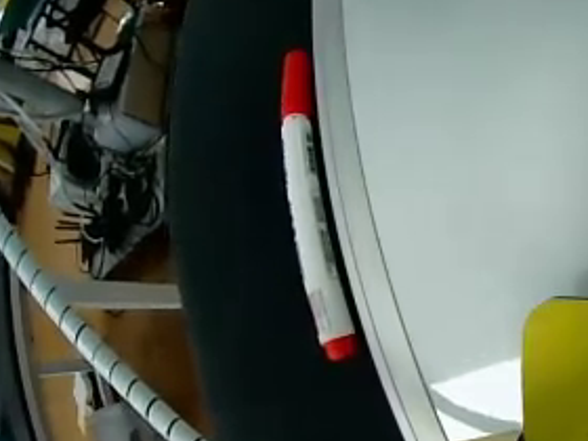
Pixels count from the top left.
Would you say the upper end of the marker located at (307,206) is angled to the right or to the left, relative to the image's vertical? left
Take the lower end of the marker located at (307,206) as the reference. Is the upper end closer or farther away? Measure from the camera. farther away
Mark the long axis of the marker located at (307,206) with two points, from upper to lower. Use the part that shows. (296,50) and (342,359)
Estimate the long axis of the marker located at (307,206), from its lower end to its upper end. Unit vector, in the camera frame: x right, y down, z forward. (-0.17, -0.93, 0.34)
